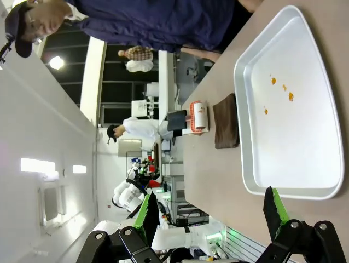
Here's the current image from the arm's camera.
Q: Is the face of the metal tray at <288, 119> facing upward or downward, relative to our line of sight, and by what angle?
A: 4° upward
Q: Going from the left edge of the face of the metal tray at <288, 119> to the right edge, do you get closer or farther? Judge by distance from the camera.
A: closer
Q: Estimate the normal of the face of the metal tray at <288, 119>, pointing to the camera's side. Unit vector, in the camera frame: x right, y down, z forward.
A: x=-0.98, y=-0.01, z=-0.19
